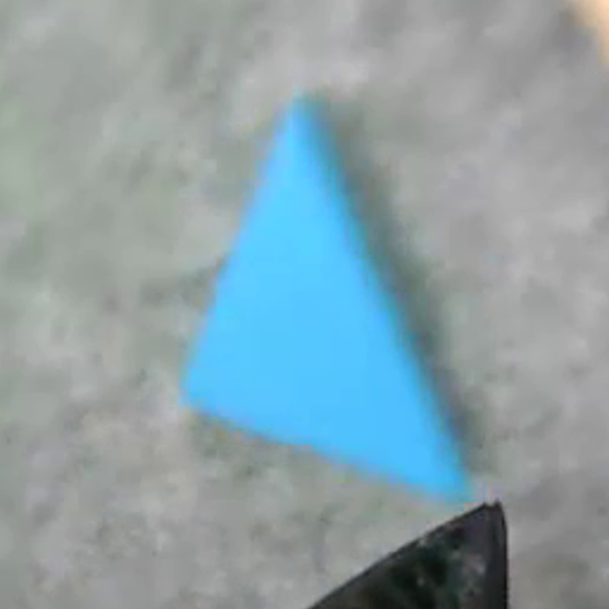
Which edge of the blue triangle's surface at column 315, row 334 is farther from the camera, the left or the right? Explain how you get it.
Normal (right, down, forward): [-0.23, 0.35, -0.91]
Result: the left edge
